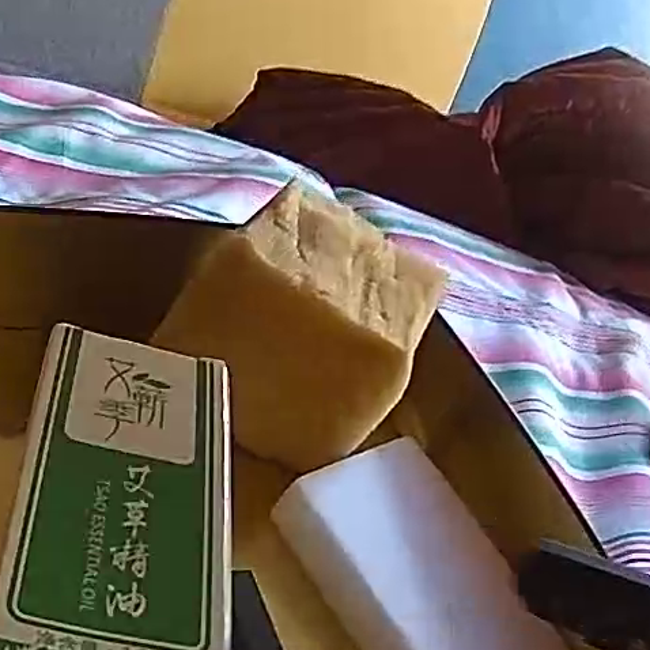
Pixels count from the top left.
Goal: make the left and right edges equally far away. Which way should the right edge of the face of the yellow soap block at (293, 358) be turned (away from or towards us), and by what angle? turn it away from us by 8°
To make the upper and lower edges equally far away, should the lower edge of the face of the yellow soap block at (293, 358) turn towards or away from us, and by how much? turn it towards us by 28°
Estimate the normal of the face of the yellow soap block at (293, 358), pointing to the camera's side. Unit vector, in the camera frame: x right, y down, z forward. x=-0.08, y=0.42, z=-0.90
